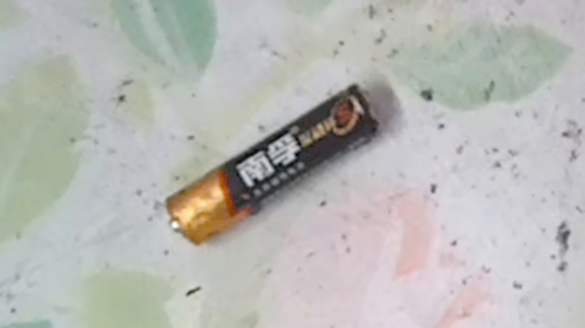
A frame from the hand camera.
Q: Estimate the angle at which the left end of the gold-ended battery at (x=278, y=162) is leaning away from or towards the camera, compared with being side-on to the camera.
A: away by 7°
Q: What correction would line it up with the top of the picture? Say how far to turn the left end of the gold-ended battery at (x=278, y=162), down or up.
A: turn it up by 33°
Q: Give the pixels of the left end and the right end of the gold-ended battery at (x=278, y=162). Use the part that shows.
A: (x=175, y=230) and (x=376, y=99)
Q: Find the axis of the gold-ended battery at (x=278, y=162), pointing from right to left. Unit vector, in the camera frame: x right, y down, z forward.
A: (-0.83, 0.55, 0.11)
